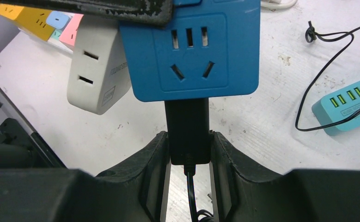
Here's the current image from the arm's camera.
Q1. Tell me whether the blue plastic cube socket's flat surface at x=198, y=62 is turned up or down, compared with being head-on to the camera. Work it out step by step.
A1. Normal (right, down, forward): (-0.13, 0.43, -0.89)
Result: down

